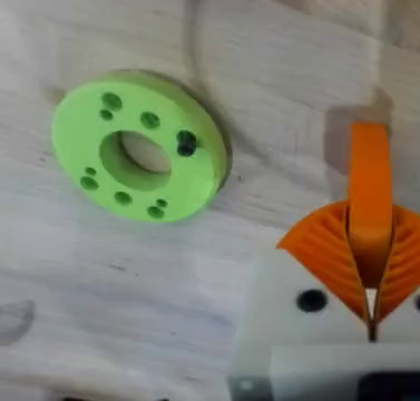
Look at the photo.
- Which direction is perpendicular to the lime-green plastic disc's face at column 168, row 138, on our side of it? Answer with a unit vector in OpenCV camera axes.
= (-0.30, 0.56, -0.77)
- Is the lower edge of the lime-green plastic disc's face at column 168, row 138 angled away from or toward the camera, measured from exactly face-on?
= Away from the camera.
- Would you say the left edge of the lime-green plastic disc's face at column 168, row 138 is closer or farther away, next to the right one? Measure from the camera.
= Farther away.
